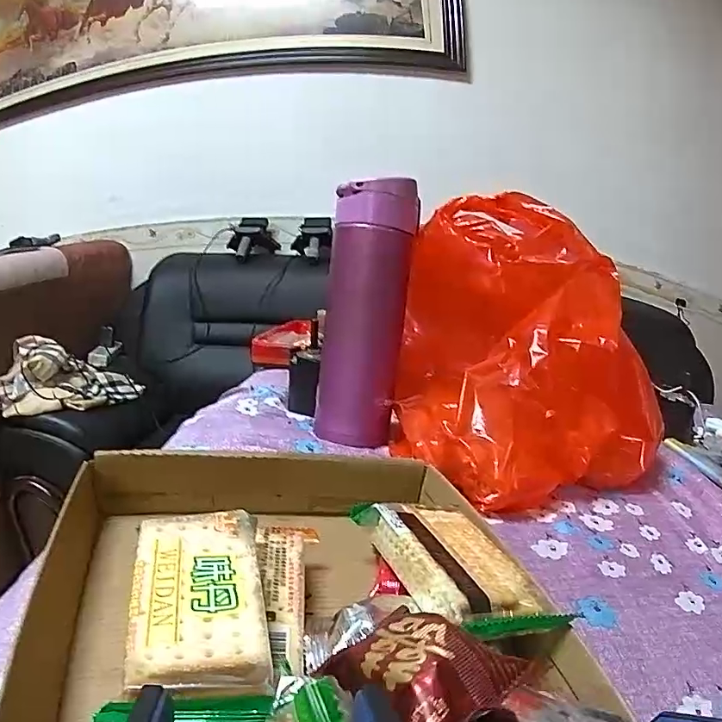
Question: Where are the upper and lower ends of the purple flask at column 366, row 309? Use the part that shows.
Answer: column 377, row 173 and column 351, row 446

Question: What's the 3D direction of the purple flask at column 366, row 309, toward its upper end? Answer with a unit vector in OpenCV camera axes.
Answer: [0.12, -0.99, -0.06]

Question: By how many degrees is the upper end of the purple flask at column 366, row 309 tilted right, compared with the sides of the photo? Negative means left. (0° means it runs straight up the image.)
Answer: 6

